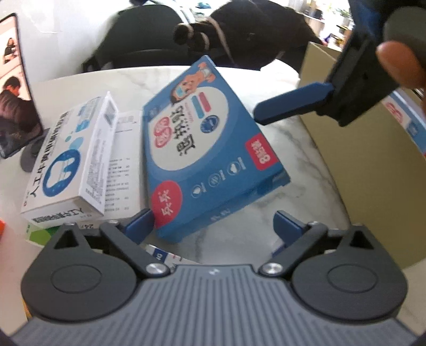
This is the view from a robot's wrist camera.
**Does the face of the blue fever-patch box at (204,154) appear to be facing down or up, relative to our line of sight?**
up

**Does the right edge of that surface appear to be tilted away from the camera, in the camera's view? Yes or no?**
no

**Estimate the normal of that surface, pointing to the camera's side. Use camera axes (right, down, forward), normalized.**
x=-0.51, y=-0.32, z=-0.80

